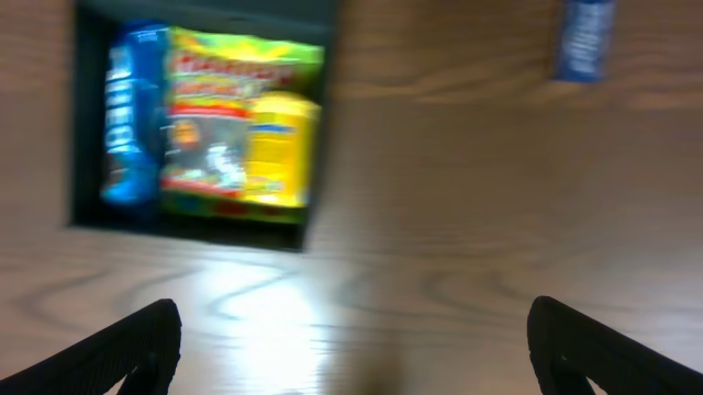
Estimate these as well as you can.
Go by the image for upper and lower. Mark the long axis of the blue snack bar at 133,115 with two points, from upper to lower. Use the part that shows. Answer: 138,18 and 129,206
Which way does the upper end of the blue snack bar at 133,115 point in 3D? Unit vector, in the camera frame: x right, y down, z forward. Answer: [0.08, -0.99, -0.07]
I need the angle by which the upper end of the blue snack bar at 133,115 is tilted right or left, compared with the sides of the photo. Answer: right by 3 degrees
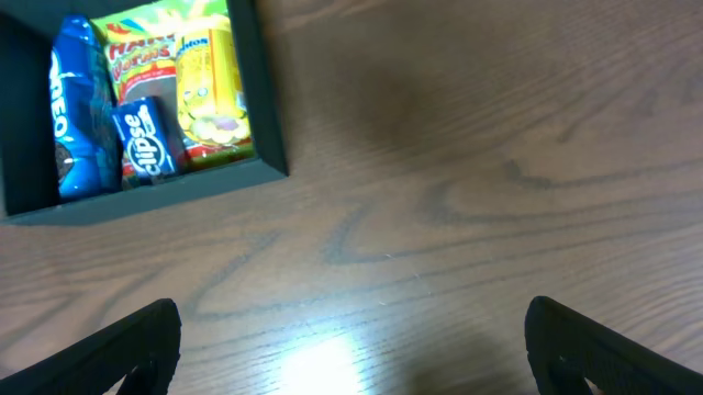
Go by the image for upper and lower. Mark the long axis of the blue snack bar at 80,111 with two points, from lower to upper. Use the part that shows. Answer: 90,199 and 70,14
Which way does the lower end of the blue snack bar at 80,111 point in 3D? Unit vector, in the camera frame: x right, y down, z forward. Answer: [0.22, 0.97, -0.15]
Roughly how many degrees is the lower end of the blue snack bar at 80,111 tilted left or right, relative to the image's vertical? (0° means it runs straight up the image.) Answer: right by 6 degrees
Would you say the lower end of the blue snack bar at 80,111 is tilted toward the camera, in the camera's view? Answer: yes
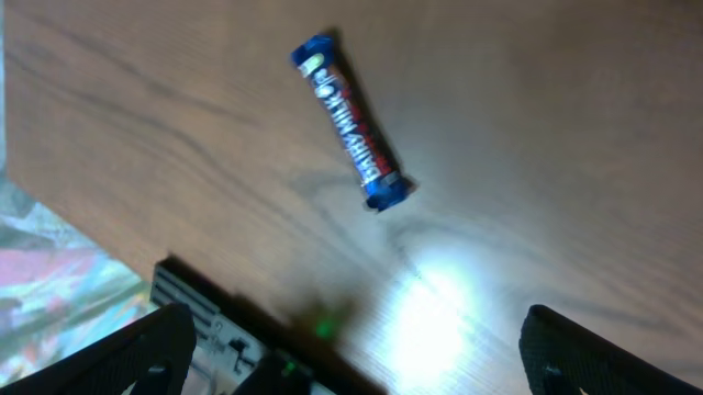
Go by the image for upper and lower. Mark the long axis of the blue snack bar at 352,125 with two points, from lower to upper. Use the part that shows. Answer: 395,204 and 306,40
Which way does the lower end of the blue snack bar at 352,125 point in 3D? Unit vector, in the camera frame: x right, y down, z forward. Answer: [0.48, 0.88, 0.04]
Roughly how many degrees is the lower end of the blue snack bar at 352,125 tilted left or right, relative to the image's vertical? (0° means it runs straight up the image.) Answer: right by 28 degrees
